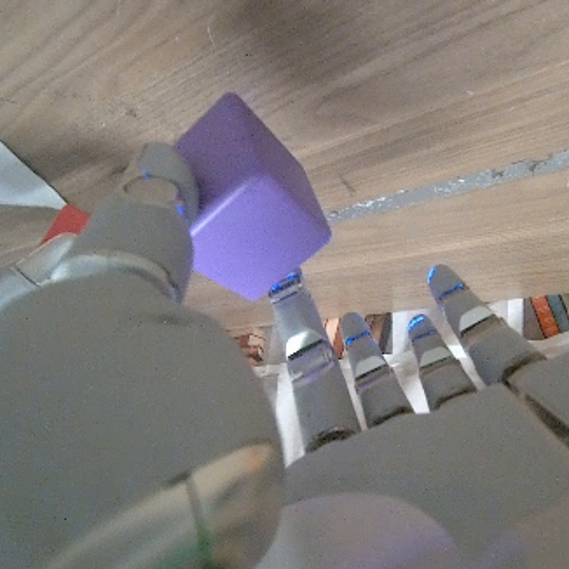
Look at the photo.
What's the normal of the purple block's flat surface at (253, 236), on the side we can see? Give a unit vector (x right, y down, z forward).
(0.17, 0.71, -0.68)
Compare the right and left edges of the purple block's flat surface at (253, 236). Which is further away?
the right edge
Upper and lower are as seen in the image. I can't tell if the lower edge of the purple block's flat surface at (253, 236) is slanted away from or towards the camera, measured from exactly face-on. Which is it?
away
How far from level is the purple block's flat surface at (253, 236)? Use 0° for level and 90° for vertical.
29°
